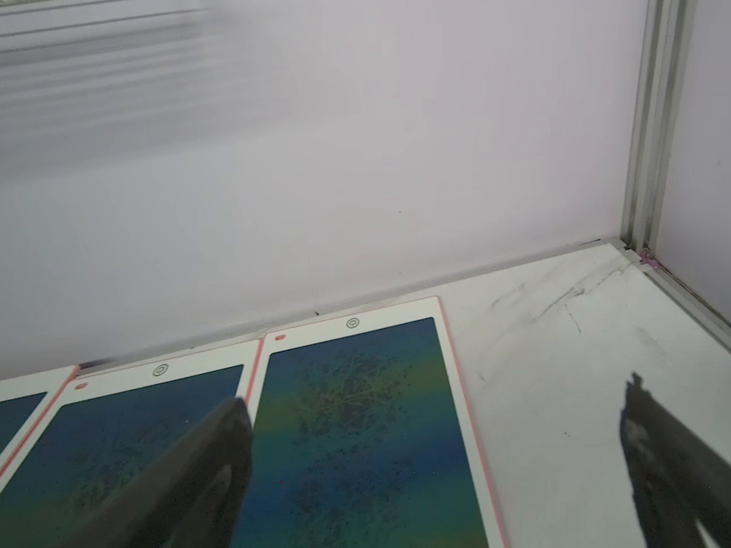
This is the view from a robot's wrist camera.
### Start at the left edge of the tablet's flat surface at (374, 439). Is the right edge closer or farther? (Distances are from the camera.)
closer

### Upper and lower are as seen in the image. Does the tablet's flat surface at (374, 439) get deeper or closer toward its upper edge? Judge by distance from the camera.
deeper

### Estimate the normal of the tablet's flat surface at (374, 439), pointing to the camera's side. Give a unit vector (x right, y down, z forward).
x=-0.18, y=-0.79, z=-0.59

